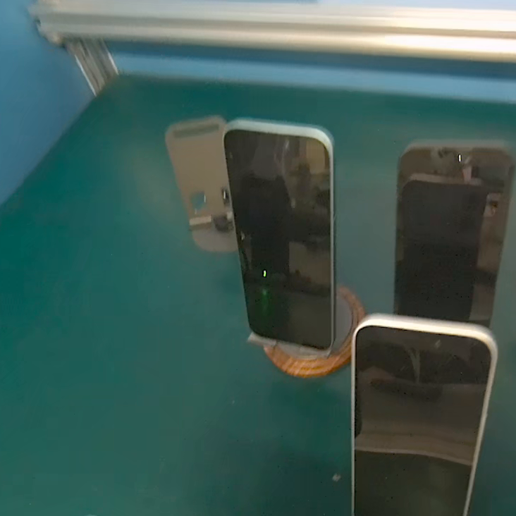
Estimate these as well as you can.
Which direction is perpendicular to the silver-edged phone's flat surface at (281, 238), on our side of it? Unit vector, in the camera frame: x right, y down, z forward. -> (-0.42, 0.44, -0.80)
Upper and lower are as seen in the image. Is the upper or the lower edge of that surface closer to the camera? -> upper
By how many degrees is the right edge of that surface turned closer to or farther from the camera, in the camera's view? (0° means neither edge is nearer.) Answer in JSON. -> {"direction": "closer", "degrees": 25}
